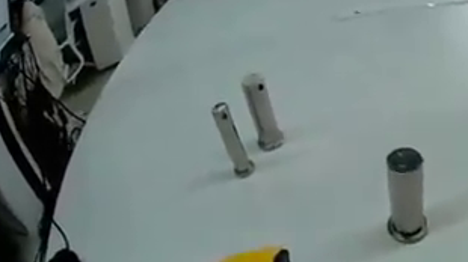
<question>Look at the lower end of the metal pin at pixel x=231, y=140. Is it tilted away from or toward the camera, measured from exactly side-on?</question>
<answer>Away from the camera.</answer>
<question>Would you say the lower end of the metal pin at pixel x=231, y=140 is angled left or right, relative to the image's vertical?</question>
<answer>Right.</answer>
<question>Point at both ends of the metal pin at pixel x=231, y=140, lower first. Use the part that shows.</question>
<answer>x=247, y=175 and x=217, y=103</answer>
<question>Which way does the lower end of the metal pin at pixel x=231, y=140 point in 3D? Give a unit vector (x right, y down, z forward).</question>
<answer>[0.32, 0.77, 0.55]</answer>
